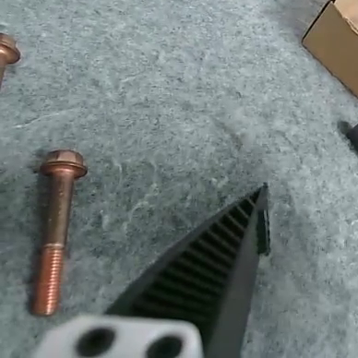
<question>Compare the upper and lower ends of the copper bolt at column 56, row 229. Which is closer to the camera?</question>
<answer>lower</answer>
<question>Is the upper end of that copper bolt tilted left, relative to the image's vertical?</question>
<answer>no</answer>
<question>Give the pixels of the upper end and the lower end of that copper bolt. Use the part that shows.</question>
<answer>column 68, row 150 and column 44, row 315</answer>
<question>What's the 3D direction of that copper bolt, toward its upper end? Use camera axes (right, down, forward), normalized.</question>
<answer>x=0.01, y=-0.94, z=0.35</answer>
